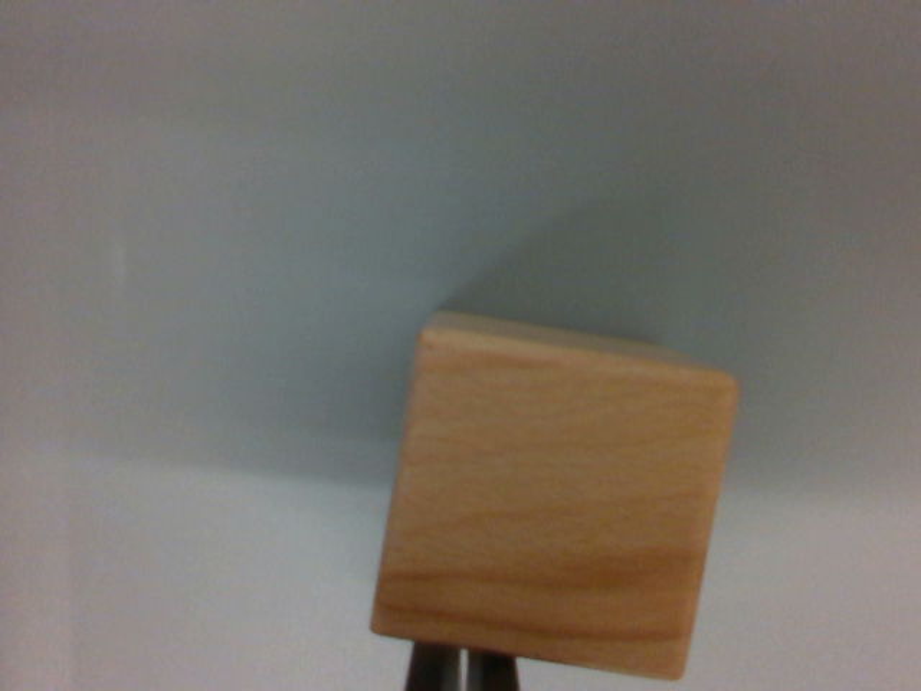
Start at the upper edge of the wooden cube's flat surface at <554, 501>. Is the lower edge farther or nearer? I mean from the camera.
farther
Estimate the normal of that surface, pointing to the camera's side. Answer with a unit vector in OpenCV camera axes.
[0.01, 0.07, -1.00]
